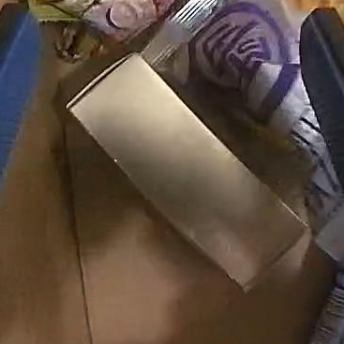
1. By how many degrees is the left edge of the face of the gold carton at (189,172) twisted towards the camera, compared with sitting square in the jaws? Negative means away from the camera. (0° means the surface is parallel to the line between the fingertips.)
-2
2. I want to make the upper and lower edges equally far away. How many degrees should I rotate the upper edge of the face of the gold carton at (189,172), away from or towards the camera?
Turn it 4 degrees away from the camera.
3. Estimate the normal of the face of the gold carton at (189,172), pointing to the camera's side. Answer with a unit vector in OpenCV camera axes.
x=-0.01, y=0.06, z=-1.00
